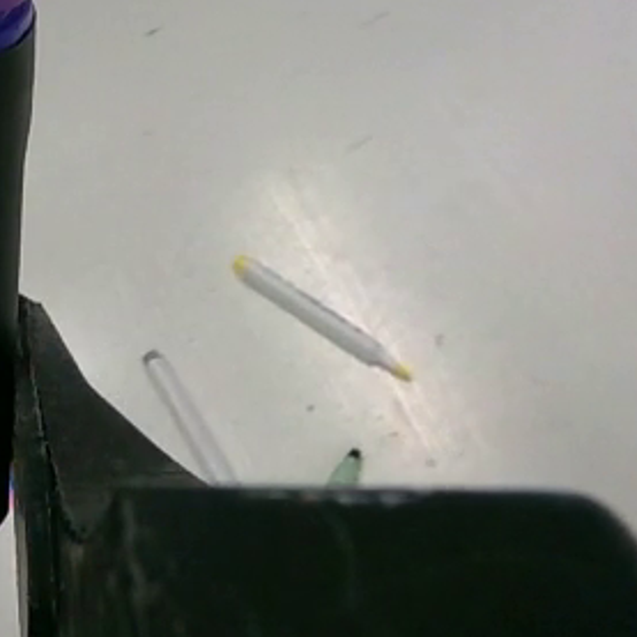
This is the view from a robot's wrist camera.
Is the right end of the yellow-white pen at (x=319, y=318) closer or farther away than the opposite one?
closer
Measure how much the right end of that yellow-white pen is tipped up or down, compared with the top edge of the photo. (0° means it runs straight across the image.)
33 degrees down
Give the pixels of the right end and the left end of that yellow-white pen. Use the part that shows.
(x=411, y=378) and (x=233, y=262)
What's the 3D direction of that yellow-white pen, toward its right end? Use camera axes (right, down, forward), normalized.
(0.80, 0.54, -0.25)
